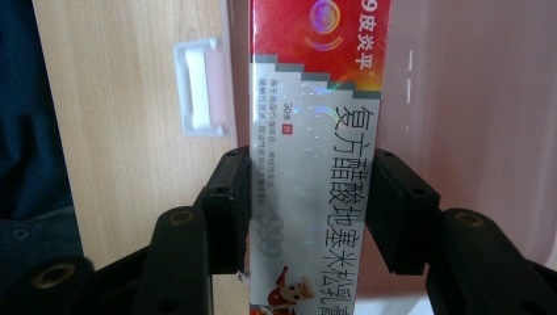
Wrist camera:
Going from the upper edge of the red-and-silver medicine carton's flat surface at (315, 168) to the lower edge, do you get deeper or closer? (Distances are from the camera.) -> deeper
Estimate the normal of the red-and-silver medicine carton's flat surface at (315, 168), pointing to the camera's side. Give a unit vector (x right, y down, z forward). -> x=-0.06, y=0.23, z=-0.97
